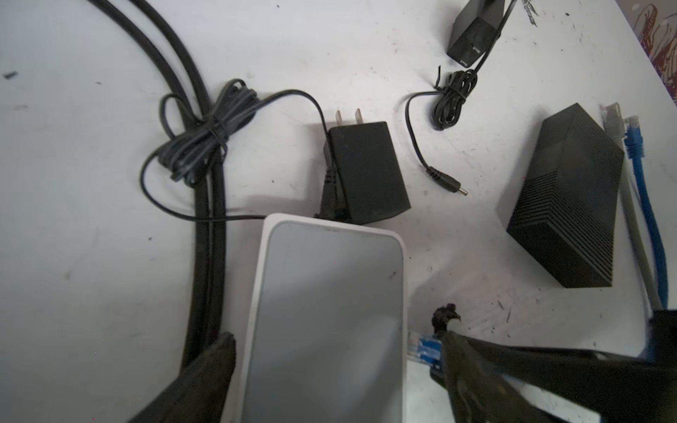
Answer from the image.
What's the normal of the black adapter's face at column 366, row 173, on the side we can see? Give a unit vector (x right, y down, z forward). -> [0.27, -0.23, -0.93]
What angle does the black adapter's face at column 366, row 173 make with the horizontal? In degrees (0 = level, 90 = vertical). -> 4 deg
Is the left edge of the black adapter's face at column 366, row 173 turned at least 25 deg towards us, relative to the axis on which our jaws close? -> no
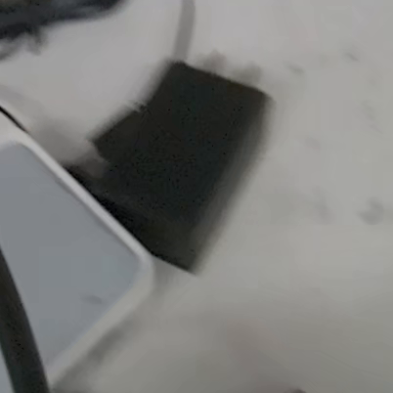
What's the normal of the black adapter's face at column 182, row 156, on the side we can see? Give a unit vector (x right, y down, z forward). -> [-0.05, -0.51, -0.86]
